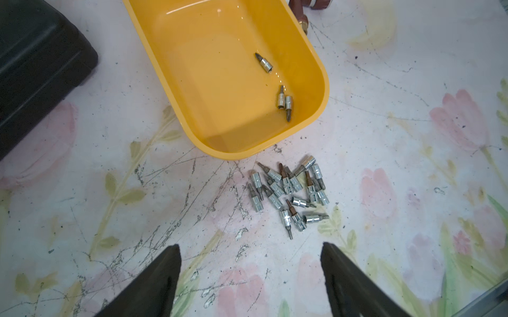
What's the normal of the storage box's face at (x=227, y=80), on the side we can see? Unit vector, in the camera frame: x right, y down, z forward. [0.17, -0.17, -0.97]
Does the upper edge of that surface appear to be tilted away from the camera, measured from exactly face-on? Yes
